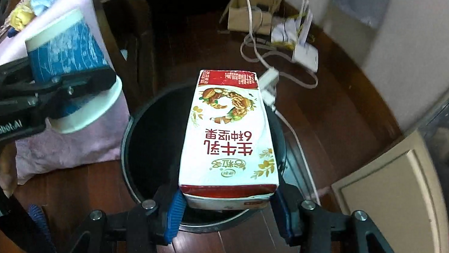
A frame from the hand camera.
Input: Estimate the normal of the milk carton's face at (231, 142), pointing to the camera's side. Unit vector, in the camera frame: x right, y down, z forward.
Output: x=0.01, y=-0.71, z=-0.71
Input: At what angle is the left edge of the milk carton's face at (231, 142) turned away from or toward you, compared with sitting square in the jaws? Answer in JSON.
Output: {"direction": "toward", "degrees": 1}
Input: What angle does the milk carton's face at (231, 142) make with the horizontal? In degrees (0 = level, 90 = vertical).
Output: 16°
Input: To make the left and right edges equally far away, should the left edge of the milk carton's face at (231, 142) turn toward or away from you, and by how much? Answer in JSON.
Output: {"turn": "away", "degrees": 3}
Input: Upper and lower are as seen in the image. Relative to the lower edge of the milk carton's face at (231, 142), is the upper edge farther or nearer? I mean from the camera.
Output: farther
